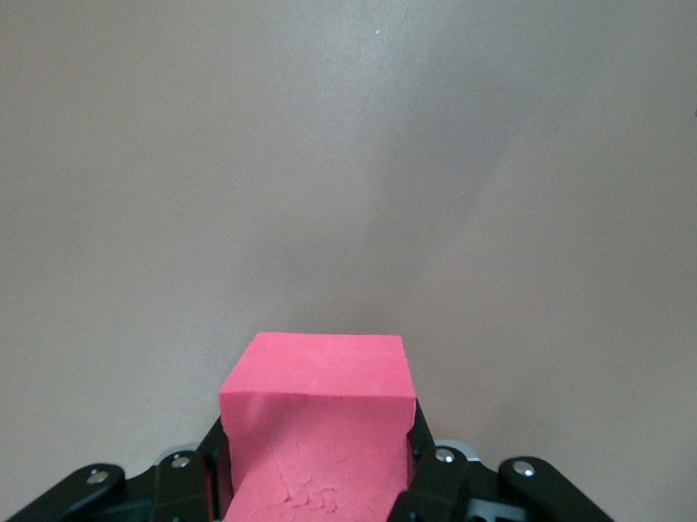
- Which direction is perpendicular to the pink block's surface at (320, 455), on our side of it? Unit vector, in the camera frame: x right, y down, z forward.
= x=-0.01, y=0.11, z=-0.99
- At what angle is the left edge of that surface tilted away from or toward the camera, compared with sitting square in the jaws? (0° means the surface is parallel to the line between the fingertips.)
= Away by 1°
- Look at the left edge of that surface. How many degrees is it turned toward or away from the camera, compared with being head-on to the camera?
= Away by 5°
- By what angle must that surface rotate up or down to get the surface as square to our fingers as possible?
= 0°
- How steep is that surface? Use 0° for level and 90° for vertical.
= 6°
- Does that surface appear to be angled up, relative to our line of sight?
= No
